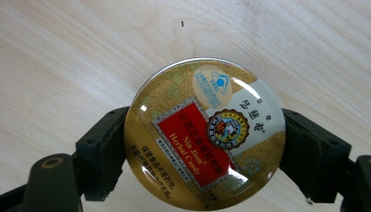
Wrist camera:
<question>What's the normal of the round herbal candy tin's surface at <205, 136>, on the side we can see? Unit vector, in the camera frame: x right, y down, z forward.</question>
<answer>x=-0.02, y=0.20, z=-0.98</answer>
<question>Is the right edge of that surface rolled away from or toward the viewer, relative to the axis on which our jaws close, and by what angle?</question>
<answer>2 degrees toward.</answer>
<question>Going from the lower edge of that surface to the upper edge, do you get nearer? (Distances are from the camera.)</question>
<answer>Yes.</answer>
